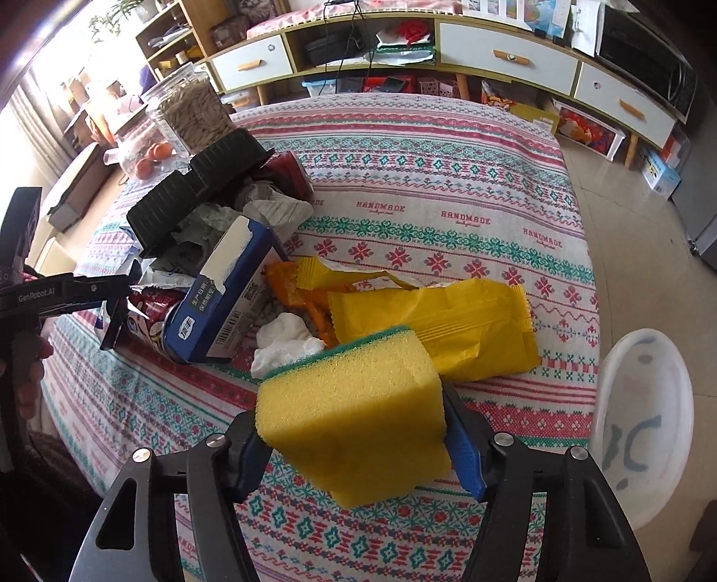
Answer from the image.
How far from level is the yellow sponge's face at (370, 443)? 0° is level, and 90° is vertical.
54 degrees
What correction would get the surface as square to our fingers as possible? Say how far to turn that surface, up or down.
turn it up by 15 degrees
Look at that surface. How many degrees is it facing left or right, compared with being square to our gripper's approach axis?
right by 9 degrees
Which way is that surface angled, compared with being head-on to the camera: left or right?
right
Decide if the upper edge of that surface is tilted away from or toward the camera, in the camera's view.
toward
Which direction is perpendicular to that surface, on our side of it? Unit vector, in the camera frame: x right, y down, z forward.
(0.15, 0.42, -0.90)
